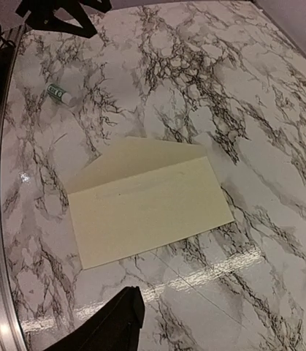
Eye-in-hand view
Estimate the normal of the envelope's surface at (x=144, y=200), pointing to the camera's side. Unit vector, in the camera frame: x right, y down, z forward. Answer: (-0.05, -0.45, -0.89)
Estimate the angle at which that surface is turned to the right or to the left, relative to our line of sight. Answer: Left by 5°.
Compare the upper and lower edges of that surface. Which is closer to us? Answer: Lower.
